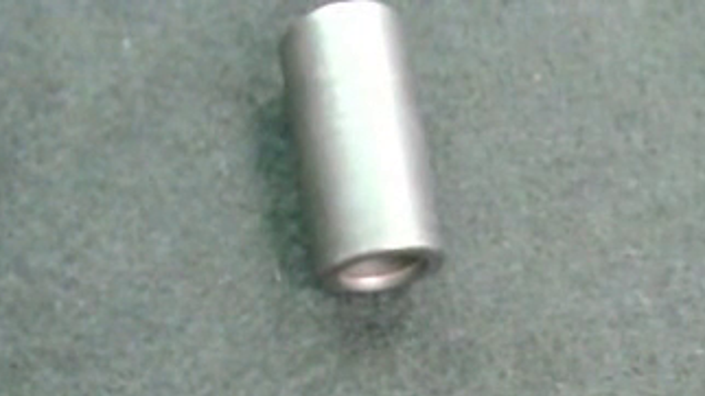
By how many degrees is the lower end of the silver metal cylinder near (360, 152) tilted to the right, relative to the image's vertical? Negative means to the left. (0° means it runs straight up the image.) 10
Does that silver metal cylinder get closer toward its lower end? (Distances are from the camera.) Yes
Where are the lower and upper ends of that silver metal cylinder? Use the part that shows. (385, 289) and (333, 1)
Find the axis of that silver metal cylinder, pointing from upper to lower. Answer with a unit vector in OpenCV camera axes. (0.18, 0.92, -0.35)
